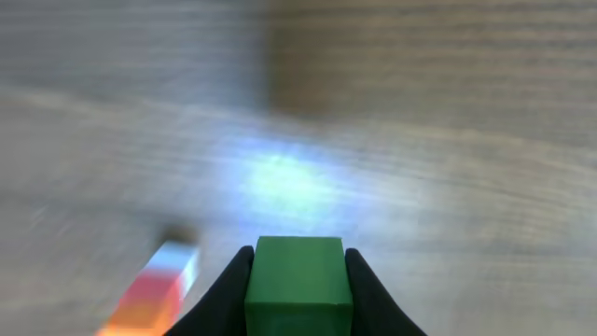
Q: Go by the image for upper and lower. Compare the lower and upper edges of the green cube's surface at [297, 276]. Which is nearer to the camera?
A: lower
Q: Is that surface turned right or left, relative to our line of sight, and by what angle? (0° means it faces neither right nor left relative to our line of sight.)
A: 0 deg
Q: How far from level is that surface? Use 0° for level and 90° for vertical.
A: 75 deg
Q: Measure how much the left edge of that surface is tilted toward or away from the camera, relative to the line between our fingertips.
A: away by 1 deg
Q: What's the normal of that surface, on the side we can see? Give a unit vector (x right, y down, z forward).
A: [0.01, -0.85, -0.53]
